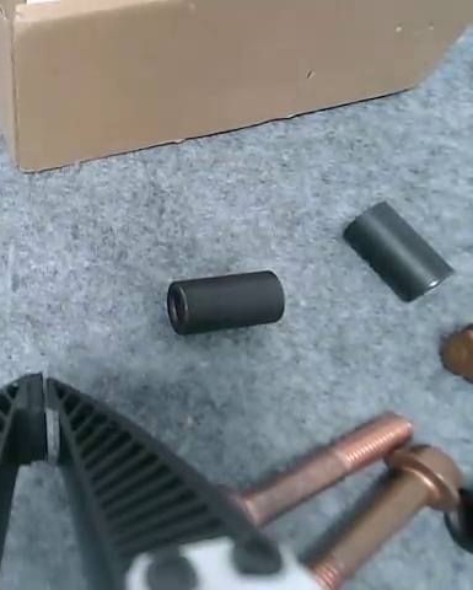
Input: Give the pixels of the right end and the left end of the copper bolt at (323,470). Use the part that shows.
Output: (408,421) and (243,515)
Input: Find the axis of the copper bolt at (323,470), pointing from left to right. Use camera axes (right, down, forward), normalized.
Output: x=0.77, y=-0.32, z=0.55
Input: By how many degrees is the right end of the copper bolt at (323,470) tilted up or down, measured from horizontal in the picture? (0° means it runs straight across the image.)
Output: Up by 30°
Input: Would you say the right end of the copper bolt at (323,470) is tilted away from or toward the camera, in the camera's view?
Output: Away from the camera
